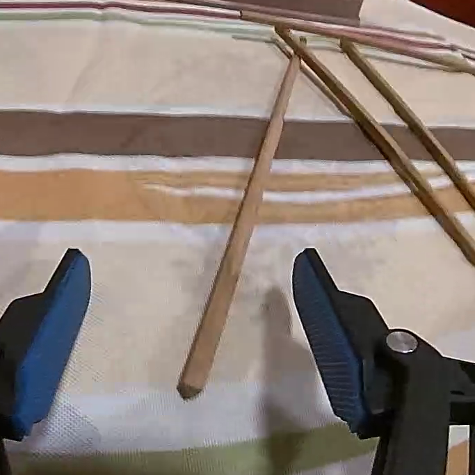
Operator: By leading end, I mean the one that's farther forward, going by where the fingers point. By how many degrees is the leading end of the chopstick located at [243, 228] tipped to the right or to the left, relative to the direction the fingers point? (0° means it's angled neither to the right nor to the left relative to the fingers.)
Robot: To the right by 20°.
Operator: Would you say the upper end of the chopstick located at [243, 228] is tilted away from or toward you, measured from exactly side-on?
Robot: Away from me.
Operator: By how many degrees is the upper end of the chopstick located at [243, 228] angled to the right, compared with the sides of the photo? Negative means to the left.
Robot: 18
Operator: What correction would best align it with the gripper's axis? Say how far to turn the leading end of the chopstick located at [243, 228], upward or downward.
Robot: Turn it downward by 24°.
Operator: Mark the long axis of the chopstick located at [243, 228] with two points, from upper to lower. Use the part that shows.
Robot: [294, 54] and [183, 398]
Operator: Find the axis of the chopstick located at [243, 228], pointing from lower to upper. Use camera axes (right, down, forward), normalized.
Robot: x=0.24, y=-0.74, z=0.63
